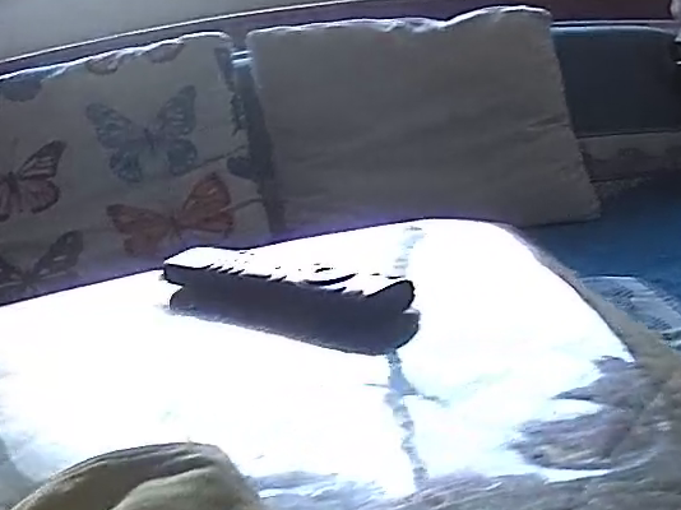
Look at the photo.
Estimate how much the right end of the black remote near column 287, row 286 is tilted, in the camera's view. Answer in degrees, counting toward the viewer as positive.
47
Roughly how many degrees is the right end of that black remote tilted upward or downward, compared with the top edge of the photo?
9° down.
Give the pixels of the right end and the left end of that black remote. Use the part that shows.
column 412, row 306 and column 162, row 269
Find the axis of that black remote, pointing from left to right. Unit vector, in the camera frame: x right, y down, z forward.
[0.72, 0.09, -0.68]
